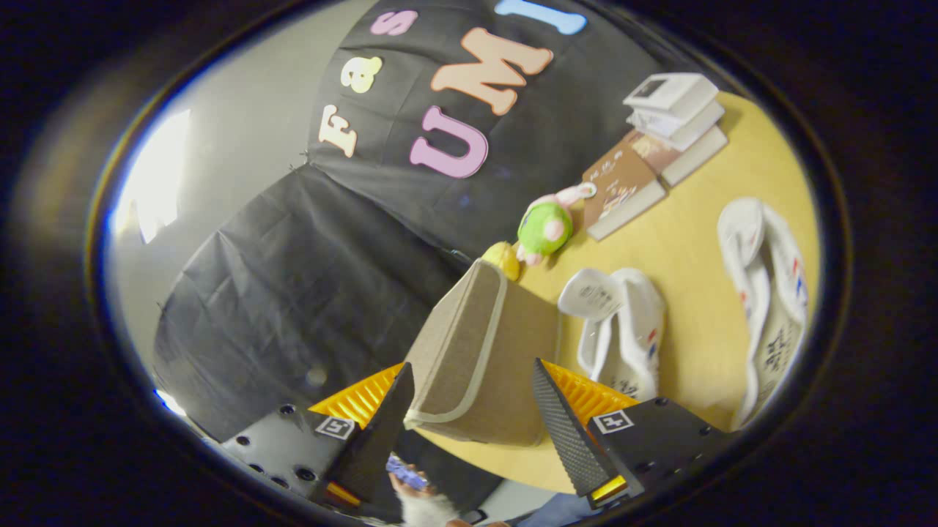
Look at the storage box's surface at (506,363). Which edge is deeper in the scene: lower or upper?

The upper edge.

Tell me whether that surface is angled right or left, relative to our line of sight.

Right.

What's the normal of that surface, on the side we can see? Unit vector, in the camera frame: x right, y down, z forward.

[0.50, -0.55, -0.67]

